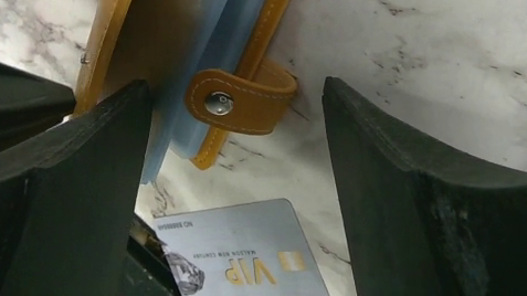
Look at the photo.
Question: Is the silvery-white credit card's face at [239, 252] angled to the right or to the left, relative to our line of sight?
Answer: left

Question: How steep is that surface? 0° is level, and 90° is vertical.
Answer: 1°

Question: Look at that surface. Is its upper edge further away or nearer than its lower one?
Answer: nearer

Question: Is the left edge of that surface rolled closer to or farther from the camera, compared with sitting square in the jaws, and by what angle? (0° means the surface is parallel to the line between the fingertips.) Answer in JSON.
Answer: {"direction": "farther", "degrees": 31}

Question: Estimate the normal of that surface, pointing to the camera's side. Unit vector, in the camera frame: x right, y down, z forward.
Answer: (-0.49, 0.40, -0.78)

